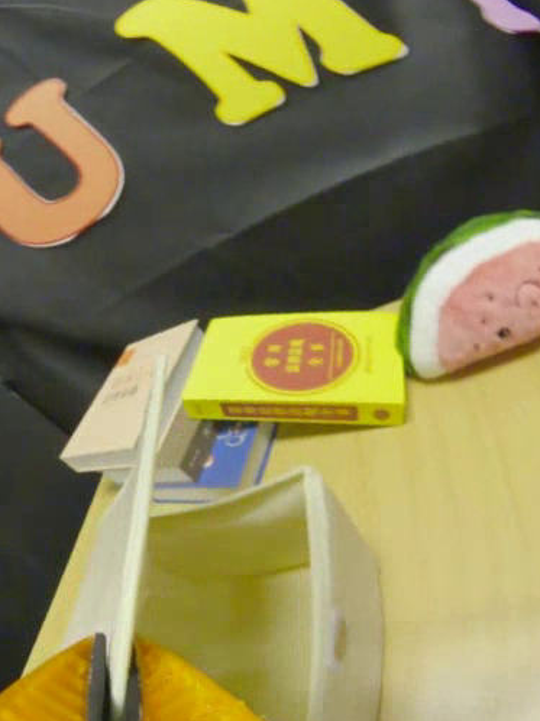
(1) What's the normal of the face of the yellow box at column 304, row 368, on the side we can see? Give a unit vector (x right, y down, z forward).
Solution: x=-0.19, y=-0.70, z=-0.69
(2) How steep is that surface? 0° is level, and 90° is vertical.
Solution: 22°
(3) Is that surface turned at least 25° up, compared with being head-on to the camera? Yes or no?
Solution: Yes
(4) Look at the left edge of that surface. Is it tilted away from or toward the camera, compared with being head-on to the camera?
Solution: Away
